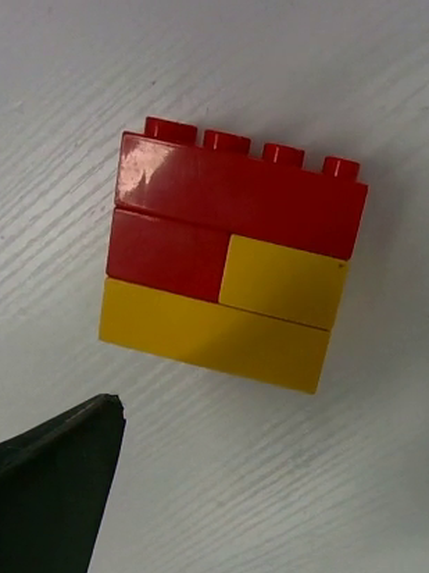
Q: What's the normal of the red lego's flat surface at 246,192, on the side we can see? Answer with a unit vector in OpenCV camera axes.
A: [-0.23, 0.19, -0.96]
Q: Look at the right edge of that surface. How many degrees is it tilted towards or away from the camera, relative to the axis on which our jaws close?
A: Towards by 5°.
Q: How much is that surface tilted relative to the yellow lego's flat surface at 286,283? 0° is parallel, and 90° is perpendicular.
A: 1°.
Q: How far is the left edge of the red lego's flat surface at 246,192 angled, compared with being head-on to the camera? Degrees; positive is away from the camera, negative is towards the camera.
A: 10
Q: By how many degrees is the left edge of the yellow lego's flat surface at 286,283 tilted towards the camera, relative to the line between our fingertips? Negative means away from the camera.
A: -5
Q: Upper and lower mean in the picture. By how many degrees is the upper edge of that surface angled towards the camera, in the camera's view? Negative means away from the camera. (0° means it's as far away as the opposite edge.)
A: 11
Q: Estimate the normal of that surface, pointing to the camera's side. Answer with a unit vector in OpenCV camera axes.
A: [-0.23, 0.20, -0.95]
